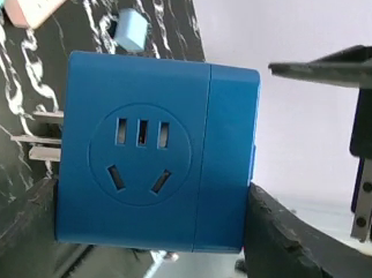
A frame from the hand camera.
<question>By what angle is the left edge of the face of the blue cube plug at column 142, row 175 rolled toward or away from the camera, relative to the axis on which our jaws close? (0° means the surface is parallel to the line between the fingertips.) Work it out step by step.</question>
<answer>Normal (right, down, forward): x=0.11, y=0.01, z=-0.99
Line between the fingertips: x=1.00, y=0.01, z=0.07
Result: 2° toward the camera</answer>
